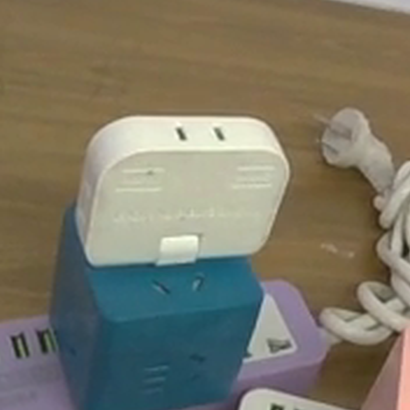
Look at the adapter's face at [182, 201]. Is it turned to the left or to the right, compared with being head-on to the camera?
Right.
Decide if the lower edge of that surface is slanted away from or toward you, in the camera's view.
Away.
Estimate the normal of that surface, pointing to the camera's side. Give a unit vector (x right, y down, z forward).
x=0.27, y=0.69, z=-0.67
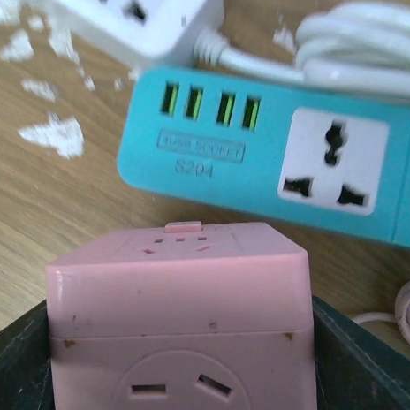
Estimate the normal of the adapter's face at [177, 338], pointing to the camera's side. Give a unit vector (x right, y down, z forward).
x=0.01, y=0.04, z=-1.00
